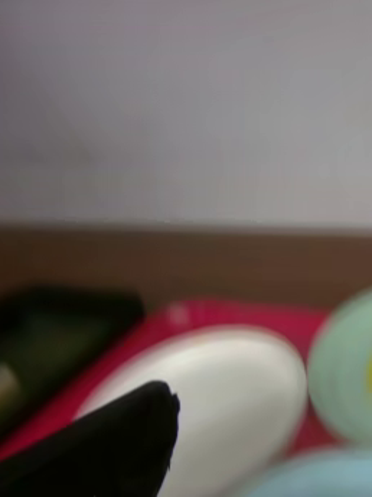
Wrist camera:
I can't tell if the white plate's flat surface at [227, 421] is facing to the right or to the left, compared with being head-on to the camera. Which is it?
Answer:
to the left
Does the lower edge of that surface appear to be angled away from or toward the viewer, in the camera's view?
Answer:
toward the viewer
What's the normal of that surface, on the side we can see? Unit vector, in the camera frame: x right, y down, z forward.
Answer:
(-0.27, -0.86, -0.43)
